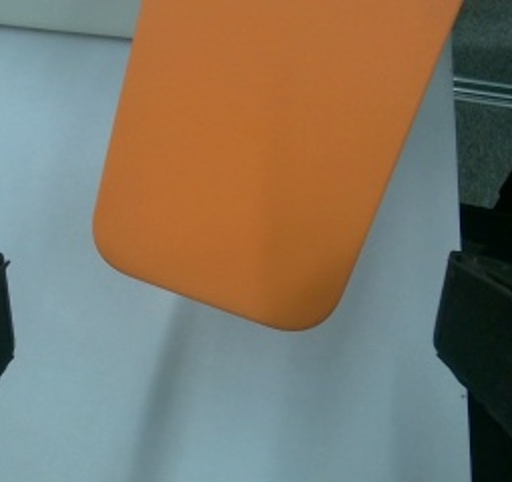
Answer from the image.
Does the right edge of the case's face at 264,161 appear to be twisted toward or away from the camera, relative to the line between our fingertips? toward
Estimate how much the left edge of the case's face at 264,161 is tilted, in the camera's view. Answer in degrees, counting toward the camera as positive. -3
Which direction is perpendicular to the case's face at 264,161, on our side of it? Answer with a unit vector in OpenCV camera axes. (-0.07, 0.20, -0.98)
